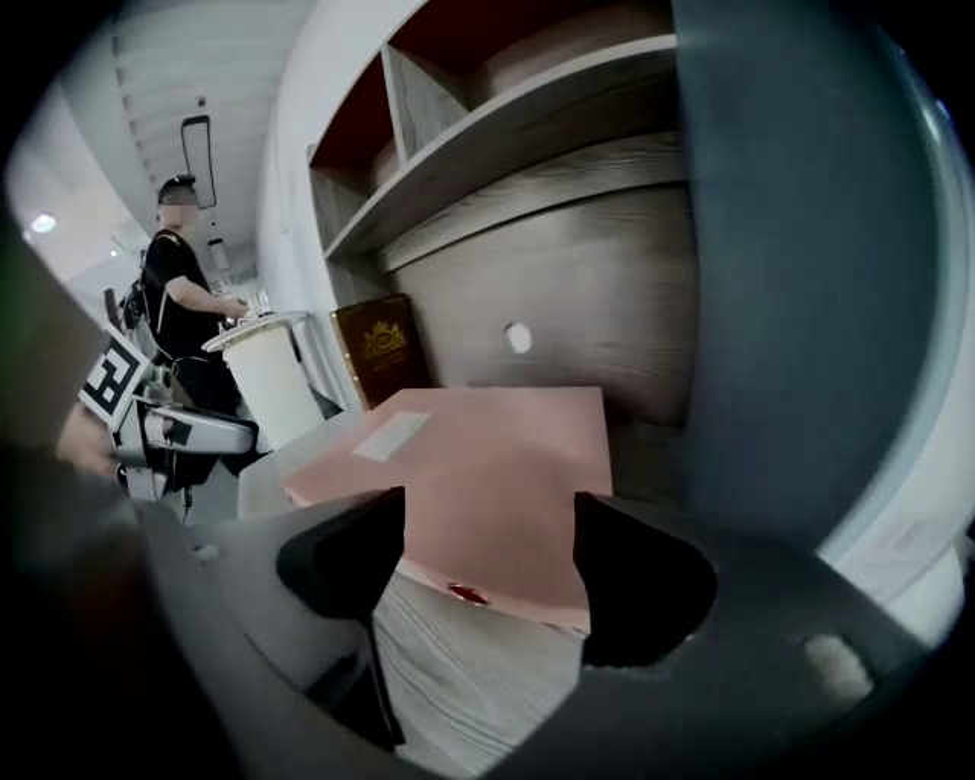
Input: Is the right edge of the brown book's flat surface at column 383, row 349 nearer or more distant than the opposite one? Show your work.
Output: Normal (right, down, forward): (0.74, 0.16, -0.65)
Result: More distant
